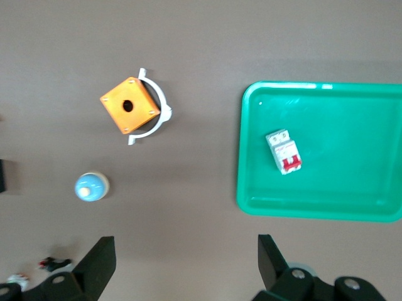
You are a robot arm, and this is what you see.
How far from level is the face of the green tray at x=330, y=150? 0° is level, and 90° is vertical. 0°
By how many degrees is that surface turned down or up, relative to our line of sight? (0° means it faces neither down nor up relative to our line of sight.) 12° down
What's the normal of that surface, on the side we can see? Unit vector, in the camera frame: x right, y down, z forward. [-0.09, 0.19, -0.98]
